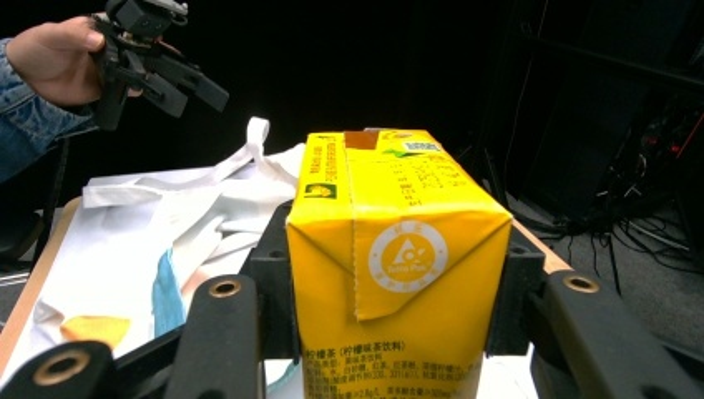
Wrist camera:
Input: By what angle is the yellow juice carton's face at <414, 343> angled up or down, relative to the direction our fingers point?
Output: 6 deg down.
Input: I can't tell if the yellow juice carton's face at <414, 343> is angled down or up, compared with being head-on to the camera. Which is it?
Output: Down.
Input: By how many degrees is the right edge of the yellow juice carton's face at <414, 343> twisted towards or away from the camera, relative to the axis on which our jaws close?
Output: 4 deg away.
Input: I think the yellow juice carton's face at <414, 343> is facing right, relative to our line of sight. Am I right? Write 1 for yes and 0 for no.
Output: 1
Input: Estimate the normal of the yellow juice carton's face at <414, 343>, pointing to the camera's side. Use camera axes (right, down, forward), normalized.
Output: x=0.08, y=0.41, z=-0.91
